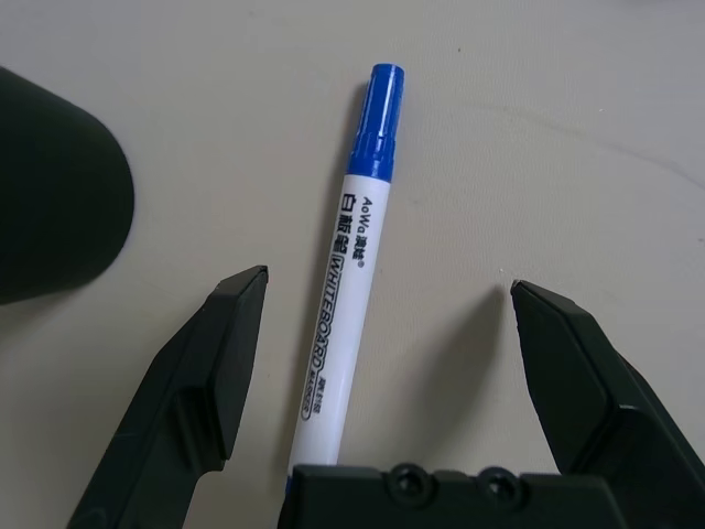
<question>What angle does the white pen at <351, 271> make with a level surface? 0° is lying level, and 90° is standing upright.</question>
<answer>0 deg.</answer>
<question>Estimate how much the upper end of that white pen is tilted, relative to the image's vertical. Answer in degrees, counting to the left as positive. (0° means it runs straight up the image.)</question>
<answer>-11</answer>
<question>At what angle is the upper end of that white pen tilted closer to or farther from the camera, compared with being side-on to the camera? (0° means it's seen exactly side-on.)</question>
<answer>Closer by 4 deg.</answer>
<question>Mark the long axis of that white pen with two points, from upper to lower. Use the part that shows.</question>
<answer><390, 63> and <311, 481></answer>
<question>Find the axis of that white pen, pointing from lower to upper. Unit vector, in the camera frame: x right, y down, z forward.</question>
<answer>(0.18, -0.98, -0.05)</answer>
